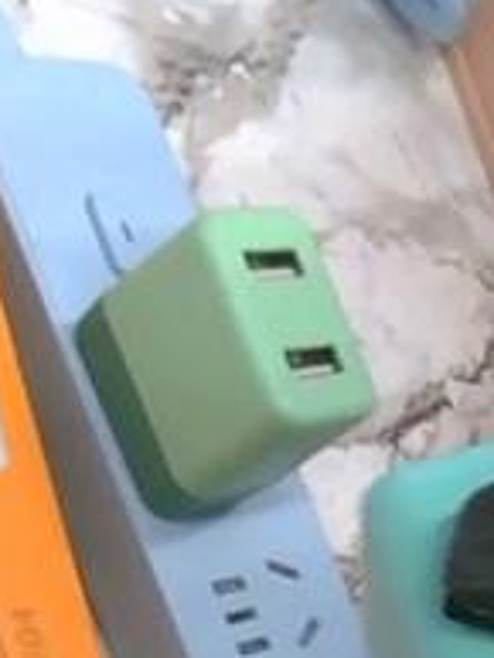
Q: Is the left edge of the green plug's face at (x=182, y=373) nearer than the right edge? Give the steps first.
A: Normal (right, down, forward): x=-0.73, y=0.09, z=-0.67
Result: Nope
